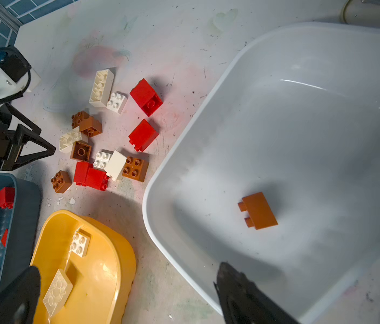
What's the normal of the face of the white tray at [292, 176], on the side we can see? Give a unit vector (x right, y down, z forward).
[-0.23, -0.23, -0.95]

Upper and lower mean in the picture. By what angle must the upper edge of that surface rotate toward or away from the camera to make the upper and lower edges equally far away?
Turn it 10° toward the camera.

